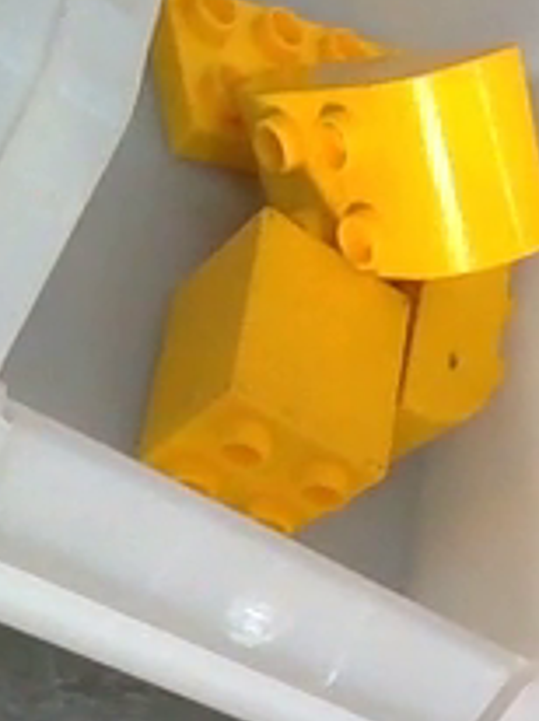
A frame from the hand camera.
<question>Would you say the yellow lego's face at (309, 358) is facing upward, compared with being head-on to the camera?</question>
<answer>Yes.</answer>
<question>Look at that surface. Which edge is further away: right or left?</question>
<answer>Right.</answer>
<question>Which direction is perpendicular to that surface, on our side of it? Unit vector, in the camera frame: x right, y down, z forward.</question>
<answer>[0.54, -0.41, -0.74]</answer>
